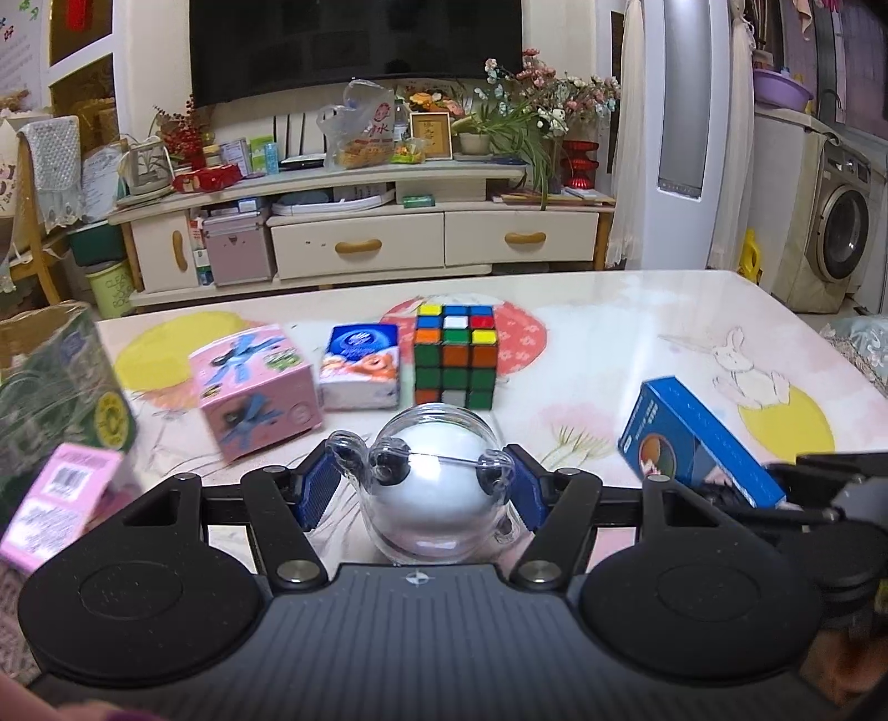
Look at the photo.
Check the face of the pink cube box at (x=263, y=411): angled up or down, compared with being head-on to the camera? Down.
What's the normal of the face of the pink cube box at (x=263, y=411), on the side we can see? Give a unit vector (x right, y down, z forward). [0.56, 0.45, -0.69]
